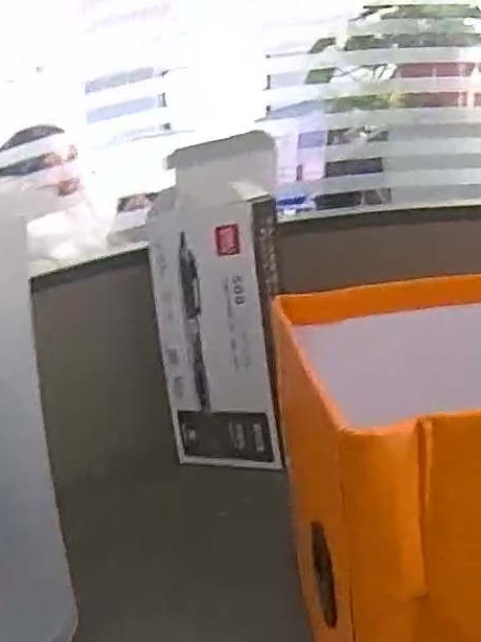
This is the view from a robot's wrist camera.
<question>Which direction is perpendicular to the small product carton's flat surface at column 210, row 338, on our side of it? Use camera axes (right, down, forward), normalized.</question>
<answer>x=-0.63, y=0.24, z=-0.74</answer>
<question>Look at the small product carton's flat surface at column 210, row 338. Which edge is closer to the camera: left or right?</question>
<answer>Right</answer>
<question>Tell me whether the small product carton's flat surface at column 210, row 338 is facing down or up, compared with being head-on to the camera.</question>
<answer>Down</answer>
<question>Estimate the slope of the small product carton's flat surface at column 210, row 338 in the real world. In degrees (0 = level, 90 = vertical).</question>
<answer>88 deg</answer>
